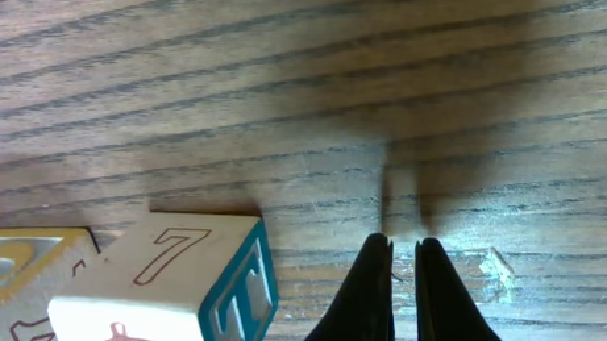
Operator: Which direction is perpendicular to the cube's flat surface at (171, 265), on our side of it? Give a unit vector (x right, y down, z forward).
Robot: (-0.11, -0.86, -0.49)
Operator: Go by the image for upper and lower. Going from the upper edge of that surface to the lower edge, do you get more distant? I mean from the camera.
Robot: no
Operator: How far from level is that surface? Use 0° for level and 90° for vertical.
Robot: 90 degrees
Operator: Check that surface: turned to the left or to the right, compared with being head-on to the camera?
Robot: to the left
